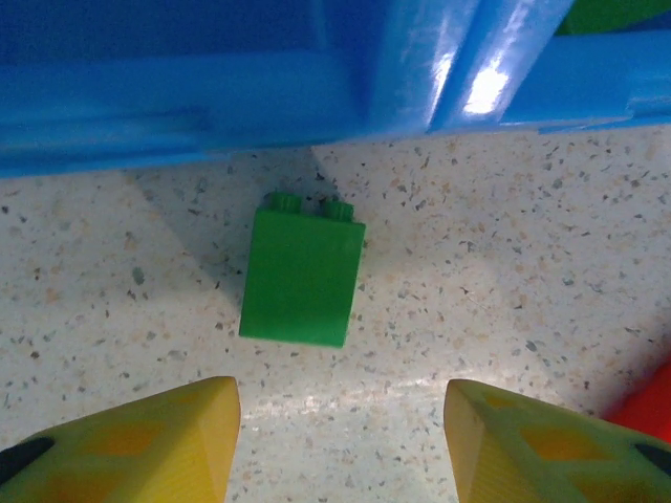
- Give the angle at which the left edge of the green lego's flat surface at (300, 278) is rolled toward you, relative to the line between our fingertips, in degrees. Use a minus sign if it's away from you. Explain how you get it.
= Normal (right, down, forward): (0.11, 0.17, -0.98)
Line between the fingertips: (1.00, 0.00, -0.02)
Result: 8
